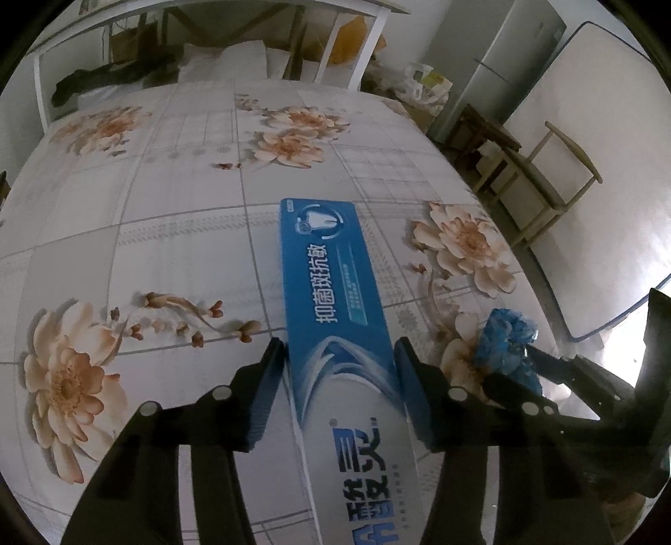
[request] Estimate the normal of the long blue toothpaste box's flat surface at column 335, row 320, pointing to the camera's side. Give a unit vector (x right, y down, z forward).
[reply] x=0.18, y=-0.52, z=-0.84
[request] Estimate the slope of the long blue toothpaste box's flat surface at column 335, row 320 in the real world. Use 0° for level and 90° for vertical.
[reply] 6°
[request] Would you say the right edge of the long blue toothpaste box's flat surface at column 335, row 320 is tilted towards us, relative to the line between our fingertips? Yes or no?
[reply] no
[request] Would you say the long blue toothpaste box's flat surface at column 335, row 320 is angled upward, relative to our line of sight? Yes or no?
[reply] yes
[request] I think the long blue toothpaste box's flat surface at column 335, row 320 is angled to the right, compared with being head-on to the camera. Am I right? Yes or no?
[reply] yes
